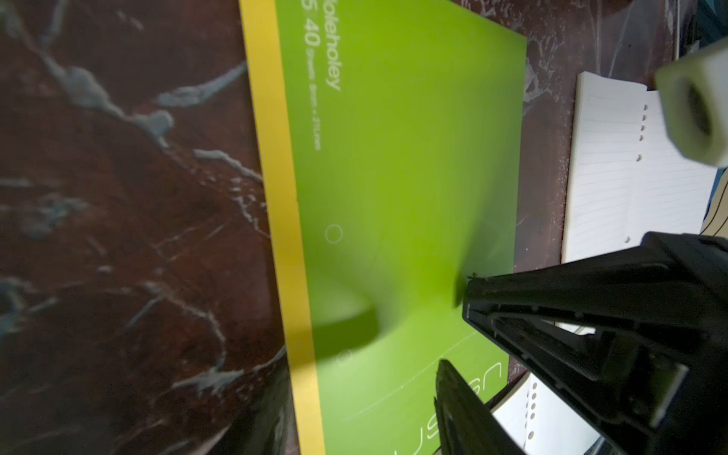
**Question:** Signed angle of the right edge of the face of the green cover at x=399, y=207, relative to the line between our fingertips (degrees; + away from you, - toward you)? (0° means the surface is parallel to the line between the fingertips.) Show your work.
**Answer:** Normal (right, down, forward): [0.53, 0.14, -0.84]
Line between the fingertips: [1.00, 0.00, 0.00]
Result: 32

